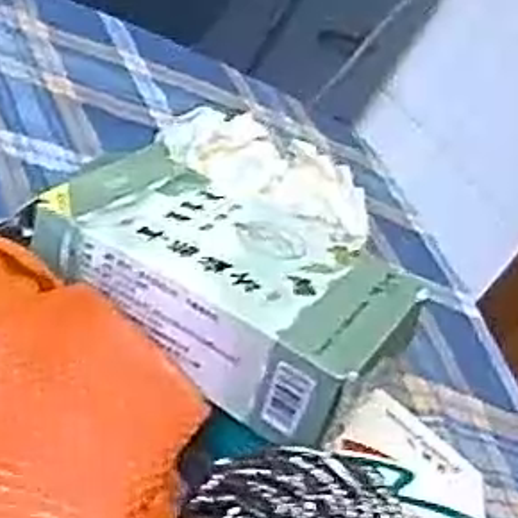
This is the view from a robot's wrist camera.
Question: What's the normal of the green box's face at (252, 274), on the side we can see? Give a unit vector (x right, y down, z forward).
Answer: x=0.25, y=-0.83, z=-0.50

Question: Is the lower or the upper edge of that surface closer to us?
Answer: lower

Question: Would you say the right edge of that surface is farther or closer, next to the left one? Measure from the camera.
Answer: farther

